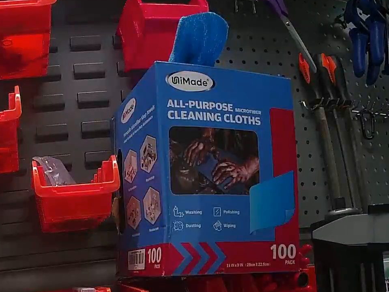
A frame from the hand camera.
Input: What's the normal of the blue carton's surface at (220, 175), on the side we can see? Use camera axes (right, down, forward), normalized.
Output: [0.46, -0.27, -0.85]
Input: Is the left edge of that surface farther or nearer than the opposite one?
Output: Nearer
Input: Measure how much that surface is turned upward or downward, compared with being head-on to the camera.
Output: 14 degrees upward
